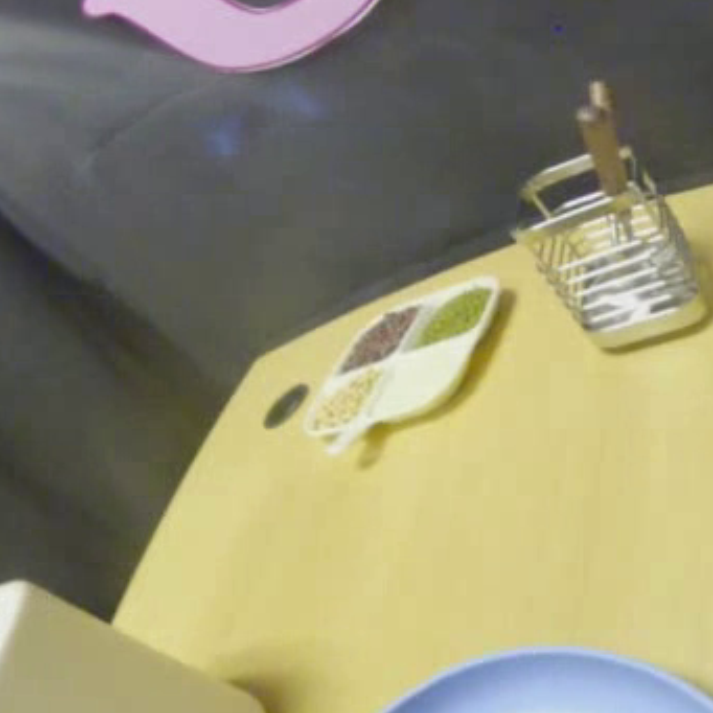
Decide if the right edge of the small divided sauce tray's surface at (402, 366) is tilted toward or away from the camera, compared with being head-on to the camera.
Toward.
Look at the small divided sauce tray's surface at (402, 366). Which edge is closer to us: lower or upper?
Lower.
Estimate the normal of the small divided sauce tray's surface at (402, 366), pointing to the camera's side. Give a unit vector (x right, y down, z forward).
(-0.63, -0.68, -0.38)
